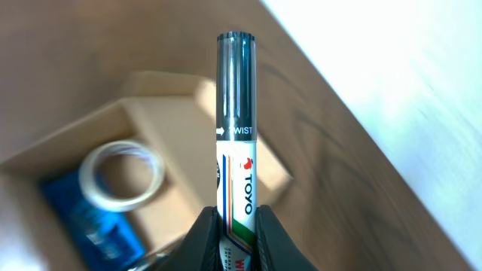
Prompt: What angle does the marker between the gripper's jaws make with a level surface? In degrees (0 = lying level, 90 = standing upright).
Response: 18°.

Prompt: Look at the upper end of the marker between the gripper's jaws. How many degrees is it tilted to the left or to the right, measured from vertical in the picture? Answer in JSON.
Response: {"direction": "left", "degrees": 1}

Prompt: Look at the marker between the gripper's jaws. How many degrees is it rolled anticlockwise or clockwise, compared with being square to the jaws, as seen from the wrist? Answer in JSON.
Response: {"direction": "anticlockwise", "degrees": 1}

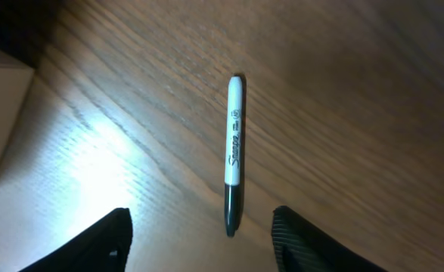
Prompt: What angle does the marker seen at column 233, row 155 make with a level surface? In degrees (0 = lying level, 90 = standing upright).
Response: 4°.

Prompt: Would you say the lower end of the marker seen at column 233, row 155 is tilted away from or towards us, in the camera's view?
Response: Away.

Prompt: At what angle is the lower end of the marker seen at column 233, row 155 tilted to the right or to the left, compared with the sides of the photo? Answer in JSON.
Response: {"direction": "left", "degrees": 1}

